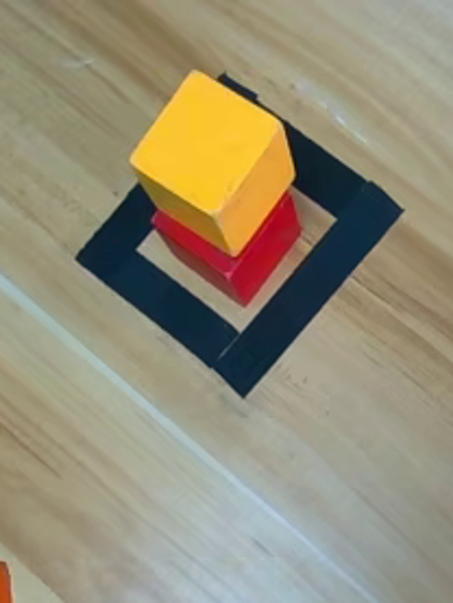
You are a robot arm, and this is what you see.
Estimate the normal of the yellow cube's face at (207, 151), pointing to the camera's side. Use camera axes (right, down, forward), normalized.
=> (-0.22, -0.29, -0.93)
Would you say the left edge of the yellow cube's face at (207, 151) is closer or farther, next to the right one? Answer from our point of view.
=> Farther
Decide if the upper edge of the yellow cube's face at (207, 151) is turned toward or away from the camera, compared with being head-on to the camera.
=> Away from the camera
